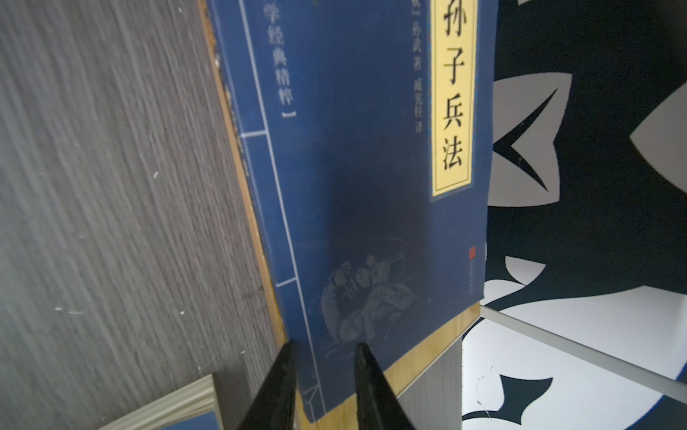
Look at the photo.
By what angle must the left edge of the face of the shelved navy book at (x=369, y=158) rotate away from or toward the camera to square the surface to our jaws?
Turn it 30 deg away from the camera.
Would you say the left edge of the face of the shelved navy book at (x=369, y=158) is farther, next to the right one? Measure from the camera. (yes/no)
No.
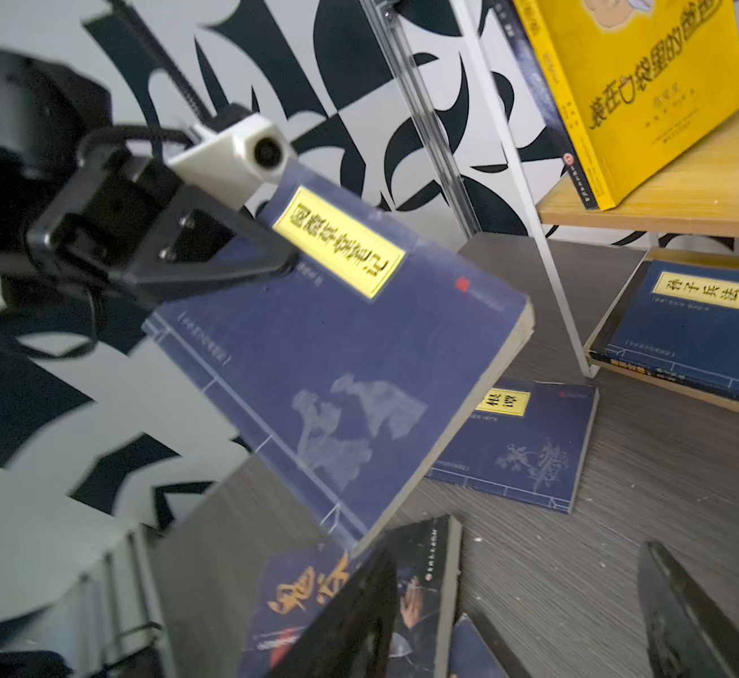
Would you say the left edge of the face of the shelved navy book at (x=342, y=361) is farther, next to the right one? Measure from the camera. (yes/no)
Yes.
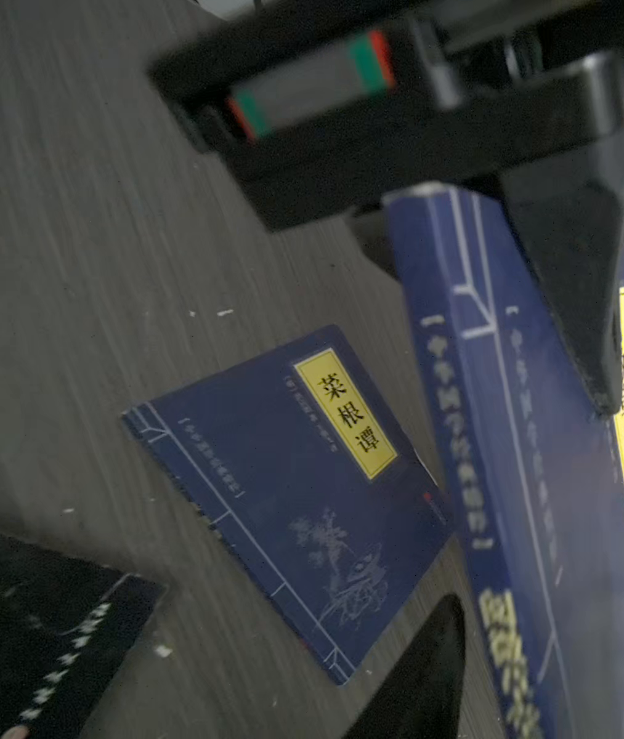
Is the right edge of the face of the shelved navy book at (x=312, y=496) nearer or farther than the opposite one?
Farther.
